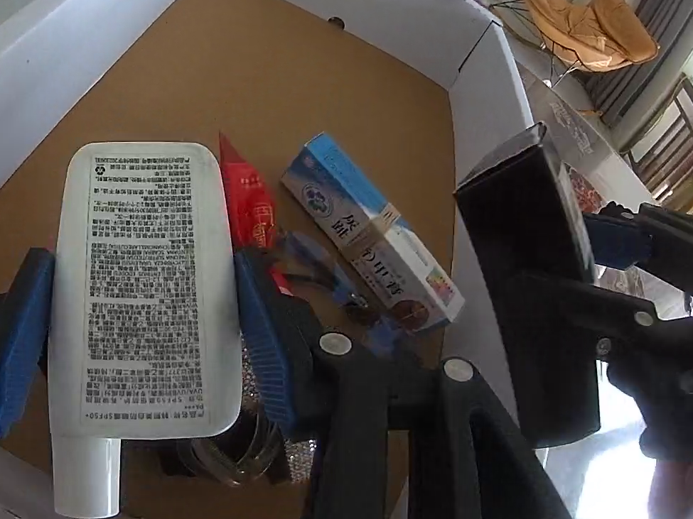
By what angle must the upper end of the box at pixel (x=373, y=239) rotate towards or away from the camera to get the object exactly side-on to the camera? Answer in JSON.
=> {"turn": "away", "degrees": 3}
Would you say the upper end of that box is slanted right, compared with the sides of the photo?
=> no
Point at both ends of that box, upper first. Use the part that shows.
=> (x=300, y=150) and (x=440, y=331)
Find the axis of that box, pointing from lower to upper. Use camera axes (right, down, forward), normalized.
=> [-0.62, -0.78, -0.04]
